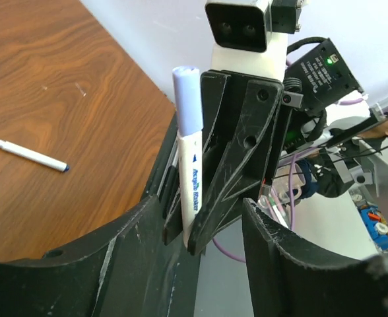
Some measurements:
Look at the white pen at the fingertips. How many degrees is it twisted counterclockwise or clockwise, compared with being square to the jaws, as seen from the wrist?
CW by 3°

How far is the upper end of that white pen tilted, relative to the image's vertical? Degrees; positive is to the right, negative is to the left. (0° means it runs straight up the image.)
0

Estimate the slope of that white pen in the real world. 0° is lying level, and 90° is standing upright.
42°

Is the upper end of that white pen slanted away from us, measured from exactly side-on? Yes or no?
No

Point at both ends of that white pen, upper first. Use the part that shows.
190,67 and 190,246

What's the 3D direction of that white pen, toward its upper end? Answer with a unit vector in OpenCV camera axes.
[0.01, -0.79, -0.62]

